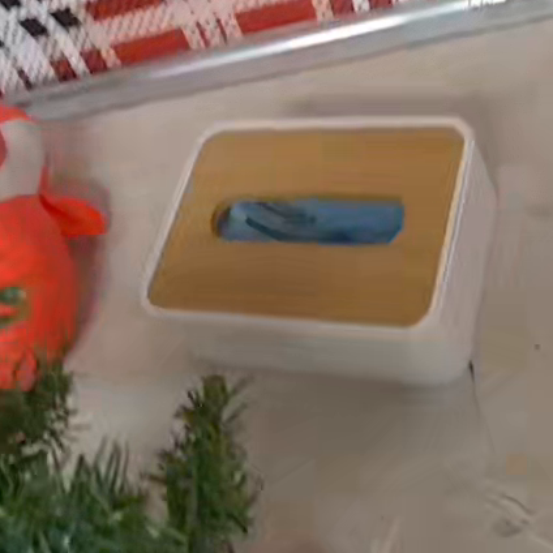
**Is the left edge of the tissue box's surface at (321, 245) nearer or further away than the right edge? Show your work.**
Normal (right, down, forward): (-0.41, -0.48, -0.78)
Result: further away

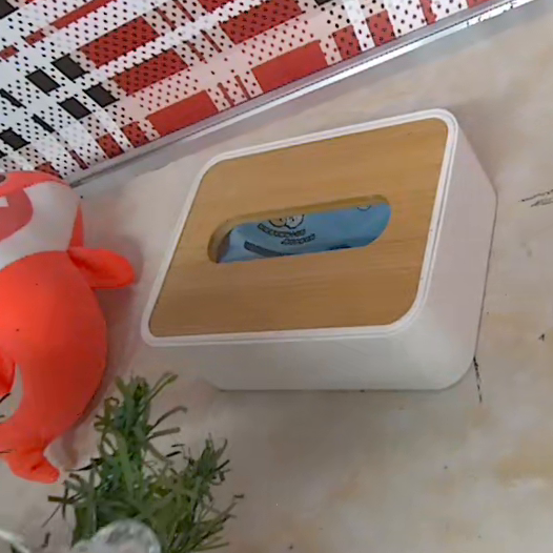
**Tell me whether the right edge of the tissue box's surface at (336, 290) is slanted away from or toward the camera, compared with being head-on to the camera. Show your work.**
Normal (right, down, forward): (-0.56, -0.50, -0.66)
Result: toward the camera

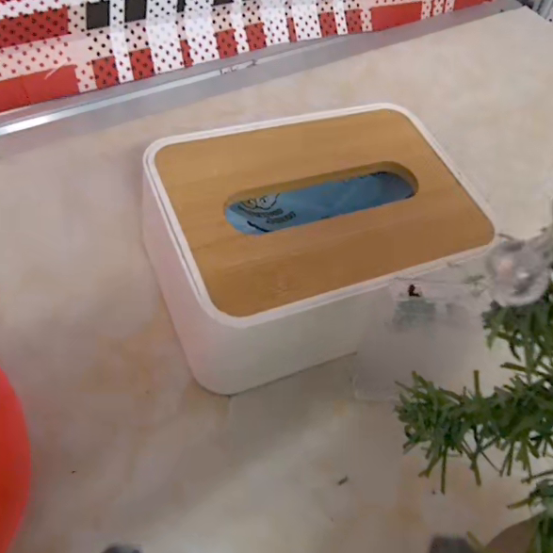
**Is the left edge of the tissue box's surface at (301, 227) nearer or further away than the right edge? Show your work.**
Normal (right, down, forward): (0.18, -0.63, -0.76)
Result: nearer

